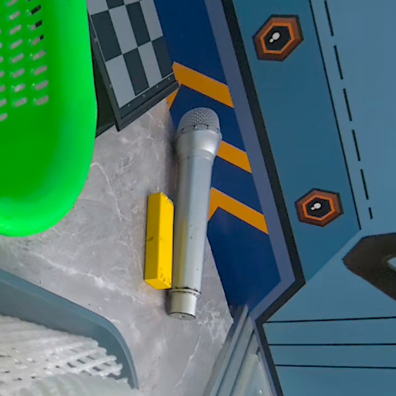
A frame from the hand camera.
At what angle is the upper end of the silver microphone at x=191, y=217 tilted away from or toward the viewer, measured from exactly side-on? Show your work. Ends: upper x=200, y=108; lower x=182, y=318
Axis, lower to upper (right, down, forward): [0.03, -0.87, 0.48]
Result: away by 28 degrees
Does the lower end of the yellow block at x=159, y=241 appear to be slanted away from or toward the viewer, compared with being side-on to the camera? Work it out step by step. Ends: lower x=158, y=289; upper x=161, y=192
Axis, upper to lower (right, down, forward): [0.03, 0.89, -0.45]
Result: toward
